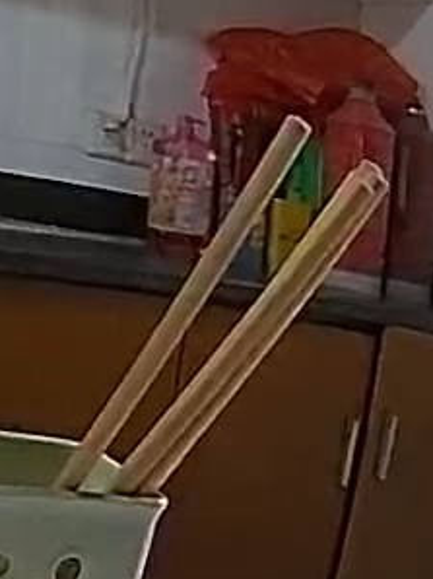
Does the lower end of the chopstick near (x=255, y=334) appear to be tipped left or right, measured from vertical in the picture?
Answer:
left
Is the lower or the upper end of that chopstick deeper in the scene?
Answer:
the lower end
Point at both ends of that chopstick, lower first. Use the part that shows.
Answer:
(x=125, y=496) and (x=377, y=169)
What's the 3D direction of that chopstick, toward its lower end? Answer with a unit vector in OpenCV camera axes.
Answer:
x=-0.62, y=0.77, z=0.16
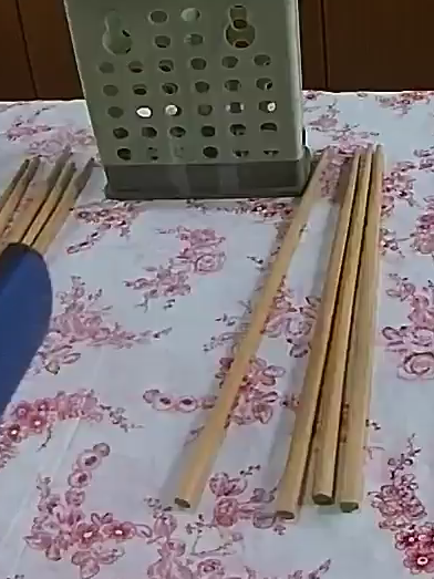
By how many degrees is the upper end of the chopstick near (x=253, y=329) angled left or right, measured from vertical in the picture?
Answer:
22° right
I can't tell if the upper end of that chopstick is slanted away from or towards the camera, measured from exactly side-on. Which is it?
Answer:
away from the camera
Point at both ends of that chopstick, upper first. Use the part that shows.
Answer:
(x=326, y=148) and (x=180, y=507)
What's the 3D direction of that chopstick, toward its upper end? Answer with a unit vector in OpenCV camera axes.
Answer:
x=0.33, y=-0.65, z=0.68
